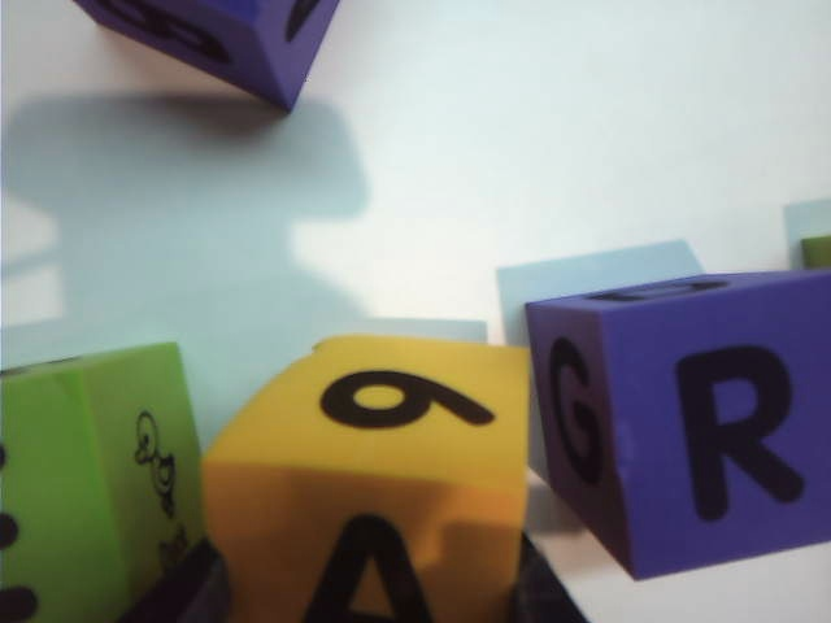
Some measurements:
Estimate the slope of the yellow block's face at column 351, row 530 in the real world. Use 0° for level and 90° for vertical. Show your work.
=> Normal (right, down, forward): x=-0.13, y=0.16, z=-0.98
Up: x=0.08, y=0.04, z=-1.00
Result: 14°
